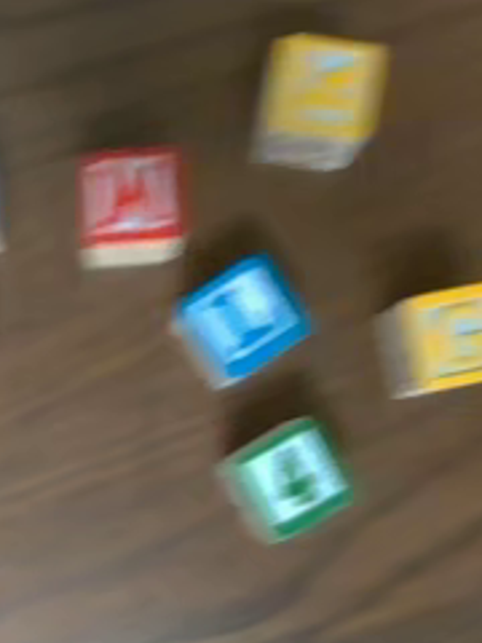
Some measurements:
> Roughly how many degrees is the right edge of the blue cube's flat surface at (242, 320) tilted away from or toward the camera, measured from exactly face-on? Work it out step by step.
Normal (right, down, forward): [0.12, -0.16, -0.98]
Result: away by 7°
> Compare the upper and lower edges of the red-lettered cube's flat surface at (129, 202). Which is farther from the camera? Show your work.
Normal (right, down, forward): [0.11, -0.16, -0.98]
Result: upper
